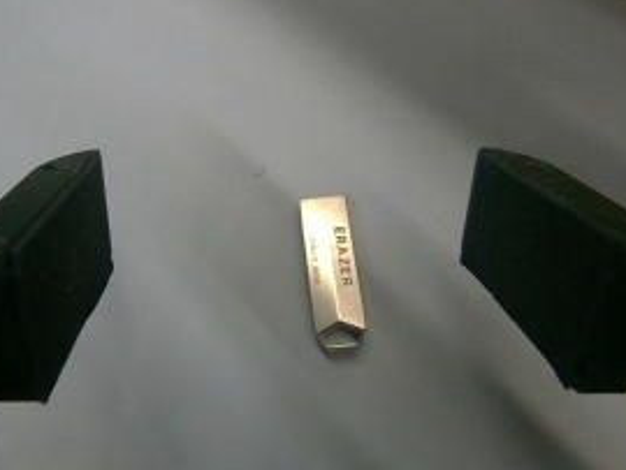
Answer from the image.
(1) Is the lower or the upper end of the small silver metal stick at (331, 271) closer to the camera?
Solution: The lower end.
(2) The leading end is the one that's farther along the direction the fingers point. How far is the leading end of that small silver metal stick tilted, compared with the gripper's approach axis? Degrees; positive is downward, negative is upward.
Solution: -44
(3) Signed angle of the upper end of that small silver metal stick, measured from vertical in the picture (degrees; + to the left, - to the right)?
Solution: 8
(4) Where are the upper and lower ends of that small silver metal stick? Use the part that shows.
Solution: (321, 197) and (342, 349)
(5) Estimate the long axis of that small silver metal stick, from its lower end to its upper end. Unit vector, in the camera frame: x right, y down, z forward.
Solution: [-0.11, -0.92, 0.38]
